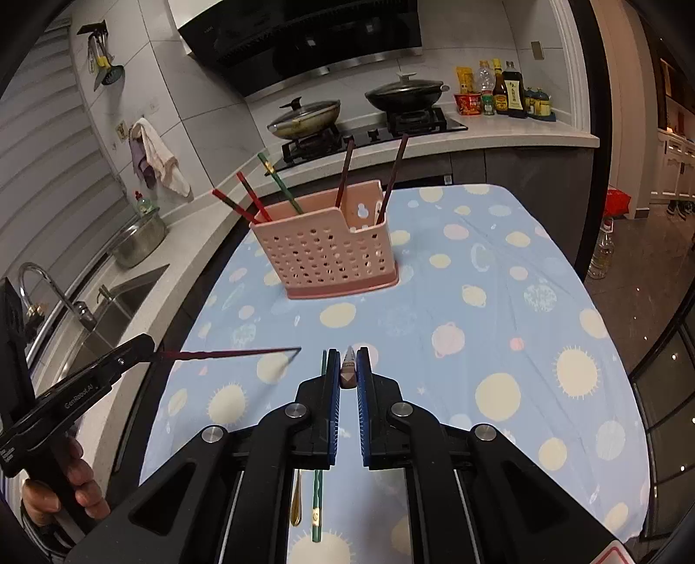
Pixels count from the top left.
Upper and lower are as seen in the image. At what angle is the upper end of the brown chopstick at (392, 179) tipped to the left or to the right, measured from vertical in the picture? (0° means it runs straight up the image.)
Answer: 17° to the right.
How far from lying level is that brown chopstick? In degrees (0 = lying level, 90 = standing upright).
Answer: 56°.
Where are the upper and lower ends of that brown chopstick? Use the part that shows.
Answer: (406, 133) and (378, 225)
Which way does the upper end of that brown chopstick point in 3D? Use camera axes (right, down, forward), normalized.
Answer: [0.25, -0.86, -0.44]
